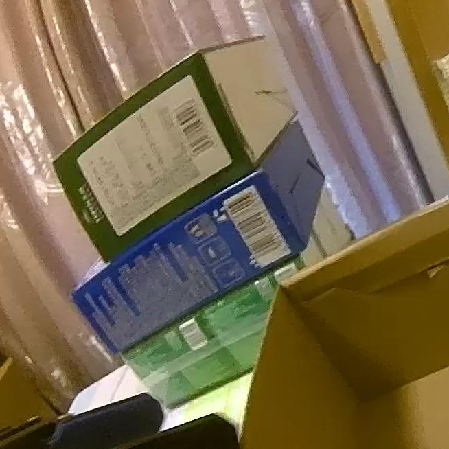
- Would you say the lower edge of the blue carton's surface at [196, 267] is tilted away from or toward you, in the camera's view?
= away
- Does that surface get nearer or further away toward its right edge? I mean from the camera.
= nearer
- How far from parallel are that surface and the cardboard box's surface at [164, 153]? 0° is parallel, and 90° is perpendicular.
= 1°
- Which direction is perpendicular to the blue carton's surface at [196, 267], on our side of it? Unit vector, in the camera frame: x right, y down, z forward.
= (-0.25, 0.39, -0.89)
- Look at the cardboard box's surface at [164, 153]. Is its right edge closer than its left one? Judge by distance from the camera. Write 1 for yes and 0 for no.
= 1
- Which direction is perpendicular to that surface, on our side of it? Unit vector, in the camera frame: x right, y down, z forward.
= (-0.24, 0.39, -0.89)
